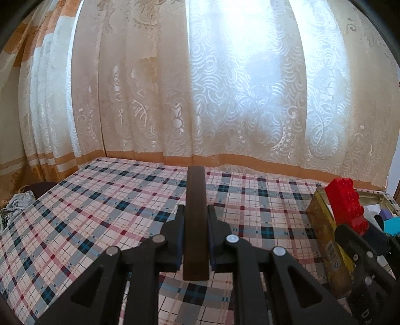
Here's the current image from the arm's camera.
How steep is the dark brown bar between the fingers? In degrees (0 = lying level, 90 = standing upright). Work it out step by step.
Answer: Ends: upper (195, 166); lower (196, 280)
Axis, lower to upper (right, down, forward): x=-0.03, y=-0.69, z=0.73
Up: x=0.02, y=-0.91, z=-0.41
Result: 19°.
